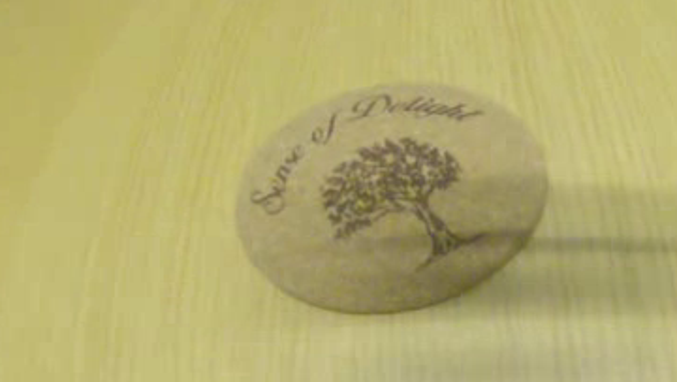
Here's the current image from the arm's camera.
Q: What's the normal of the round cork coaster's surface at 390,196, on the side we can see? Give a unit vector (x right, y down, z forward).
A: x=-0.25, y=-0.56, z=-0.79
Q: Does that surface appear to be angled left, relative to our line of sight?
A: yes
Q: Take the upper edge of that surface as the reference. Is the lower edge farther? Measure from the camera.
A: no
